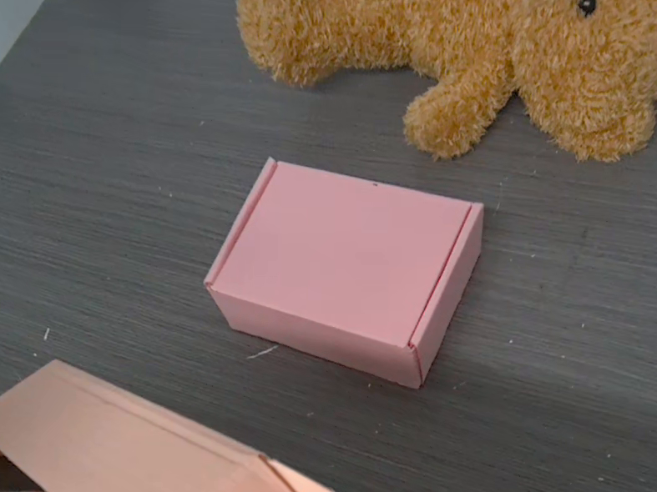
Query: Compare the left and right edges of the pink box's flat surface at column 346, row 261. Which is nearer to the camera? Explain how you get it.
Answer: Normal (right, down, forward): (-0.27, -0.64, -0.72)
Result: Right
